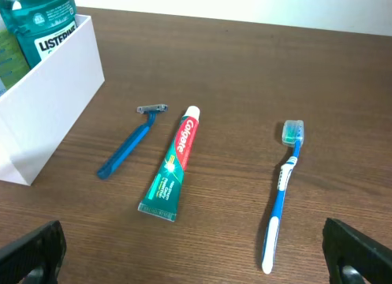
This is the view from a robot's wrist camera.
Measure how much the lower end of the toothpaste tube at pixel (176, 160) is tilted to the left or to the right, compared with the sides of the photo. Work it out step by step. Ends: lower (155, 216); upper (196, 107)
Result: Left by 21 deg
